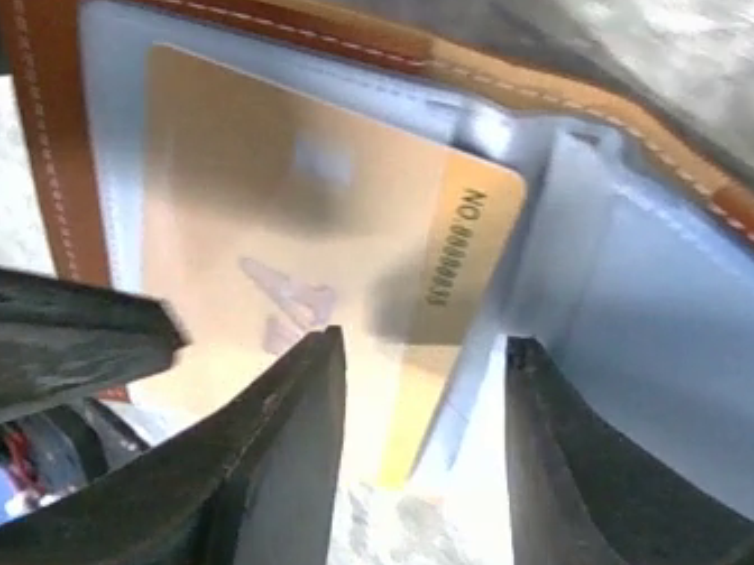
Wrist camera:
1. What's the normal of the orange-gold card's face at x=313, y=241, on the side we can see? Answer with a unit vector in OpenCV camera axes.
[-0.35, 0.64, -0.68]
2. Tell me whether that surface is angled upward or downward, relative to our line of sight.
Down.
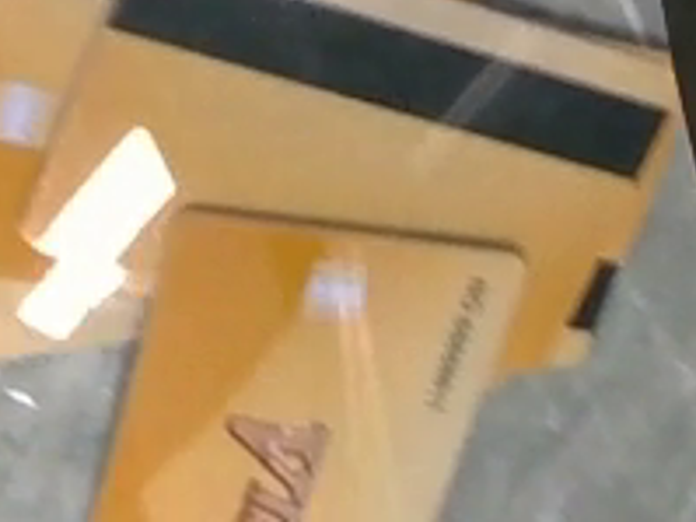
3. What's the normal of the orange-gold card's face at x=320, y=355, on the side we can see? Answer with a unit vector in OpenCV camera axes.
[0.18, 0.61, -0.77]
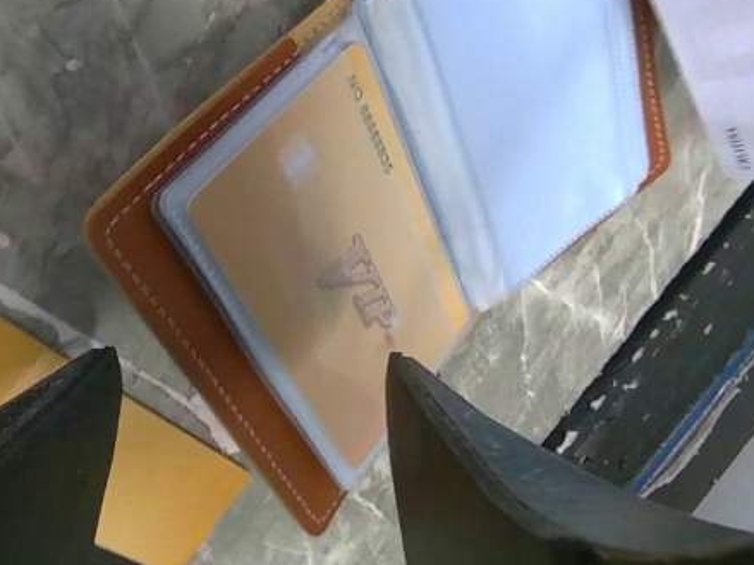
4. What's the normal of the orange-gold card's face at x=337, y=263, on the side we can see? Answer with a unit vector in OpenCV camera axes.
[0.75, 0.20, -0.63]
